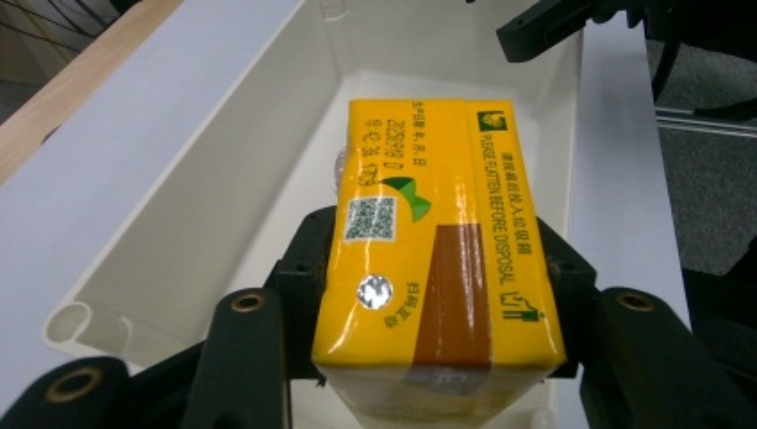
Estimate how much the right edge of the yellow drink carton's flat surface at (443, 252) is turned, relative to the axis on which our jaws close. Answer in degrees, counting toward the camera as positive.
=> 2
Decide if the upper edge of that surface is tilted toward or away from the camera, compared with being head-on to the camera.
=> away
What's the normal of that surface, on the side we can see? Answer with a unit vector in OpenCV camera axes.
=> [-0.04, -0.52, -0.85]
